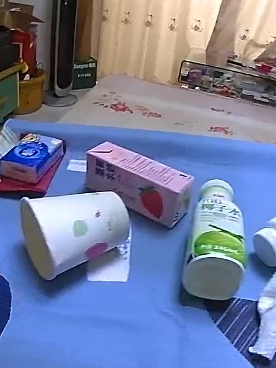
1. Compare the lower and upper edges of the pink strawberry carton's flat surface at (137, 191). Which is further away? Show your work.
Normal (right, down, forward): x=-0.55, y=0.38, z=-0.74
Result: Lower
